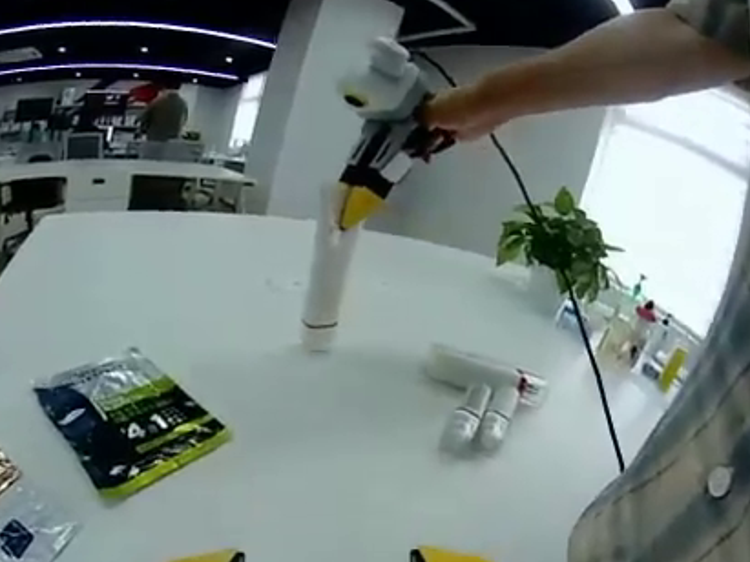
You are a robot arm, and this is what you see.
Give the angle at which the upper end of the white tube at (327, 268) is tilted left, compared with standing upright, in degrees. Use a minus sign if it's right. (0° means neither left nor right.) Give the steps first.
Ends: upper (338, 186); lower (317, 351)
Axis, lower to upper (right, down, forward): [0.17, -0.95, -0.27]
Up: [0.28, -0.92, -0.26]
Result: 7
